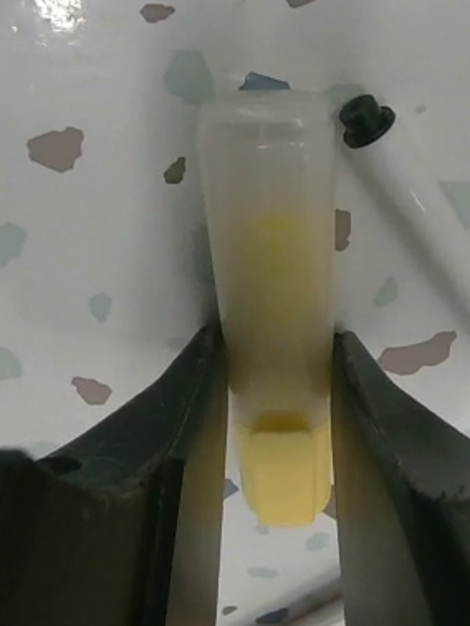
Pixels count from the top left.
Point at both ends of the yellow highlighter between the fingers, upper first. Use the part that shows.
262,90 and 291,526
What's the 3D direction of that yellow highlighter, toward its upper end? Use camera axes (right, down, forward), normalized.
x=-0.09, y=-0.82, z=-0.57
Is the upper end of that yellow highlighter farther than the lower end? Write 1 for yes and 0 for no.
0
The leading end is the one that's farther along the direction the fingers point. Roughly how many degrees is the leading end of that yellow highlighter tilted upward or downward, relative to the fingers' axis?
Up by 71 degrees
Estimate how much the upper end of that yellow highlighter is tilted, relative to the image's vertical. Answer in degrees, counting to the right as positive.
-4
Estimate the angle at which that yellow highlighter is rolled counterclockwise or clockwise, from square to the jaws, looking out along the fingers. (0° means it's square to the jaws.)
CCW by 3 degrees
